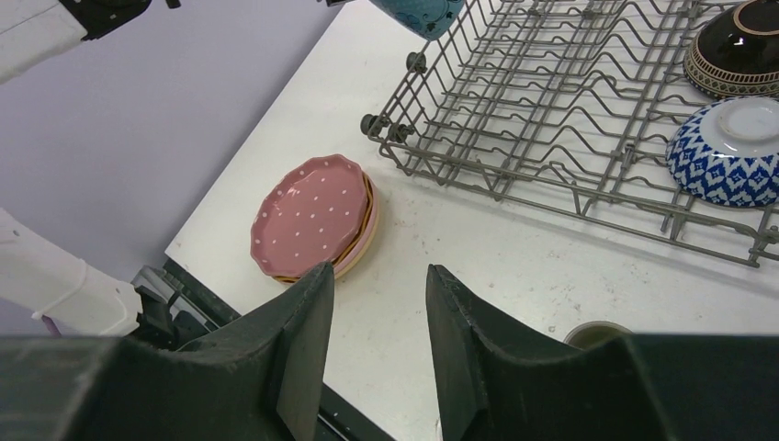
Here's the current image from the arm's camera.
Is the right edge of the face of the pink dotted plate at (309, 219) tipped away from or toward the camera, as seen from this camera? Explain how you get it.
Normal (right, down, forward): x=-0.47, y=-0.48, z=-0.74
Result: Toward.
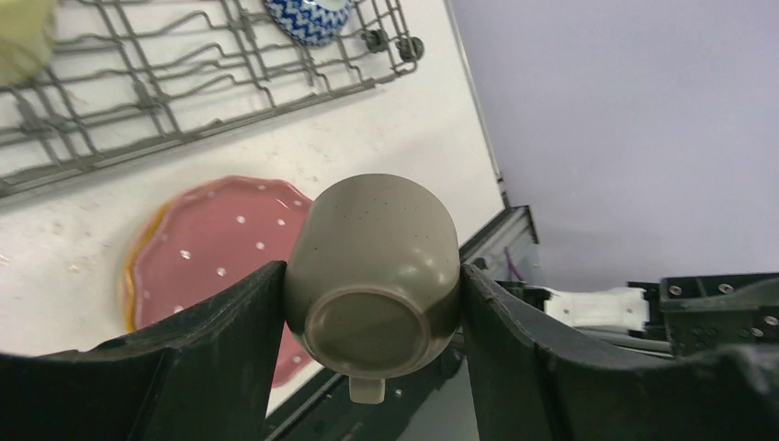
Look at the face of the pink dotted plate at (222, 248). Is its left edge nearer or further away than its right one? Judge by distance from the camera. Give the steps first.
Normal (right, down, forward): x=0.67, y=0.00, z=-0.74
Result: Nearer.
